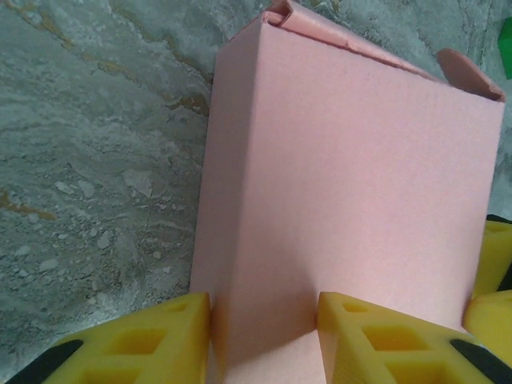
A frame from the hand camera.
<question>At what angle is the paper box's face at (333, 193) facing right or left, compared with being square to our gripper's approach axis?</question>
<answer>right by 28°</answer>
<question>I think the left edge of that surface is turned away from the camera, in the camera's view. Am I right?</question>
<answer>no</answer>
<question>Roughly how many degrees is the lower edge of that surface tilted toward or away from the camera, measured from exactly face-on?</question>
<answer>away from the camera by 7°</answer>
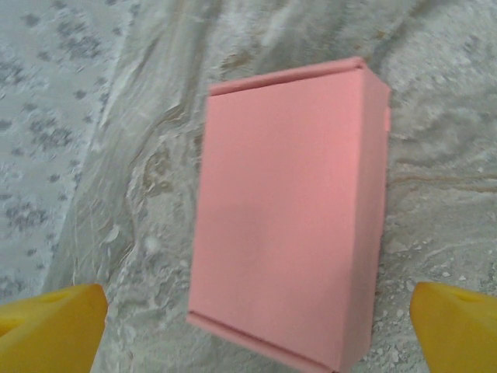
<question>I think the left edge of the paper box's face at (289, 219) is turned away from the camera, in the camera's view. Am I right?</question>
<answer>yes</answer>
